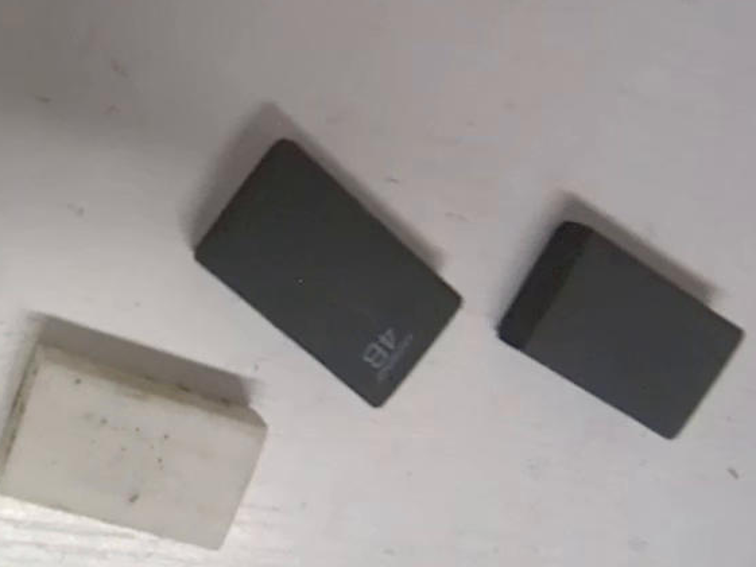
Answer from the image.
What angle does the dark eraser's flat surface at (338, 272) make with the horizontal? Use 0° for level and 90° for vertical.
4 deg
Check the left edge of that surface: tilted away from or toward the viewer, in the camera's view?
toward the viewer
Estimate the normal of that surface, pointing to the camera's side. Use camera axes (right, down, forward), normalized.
[0.43, 0.24, -0.87]
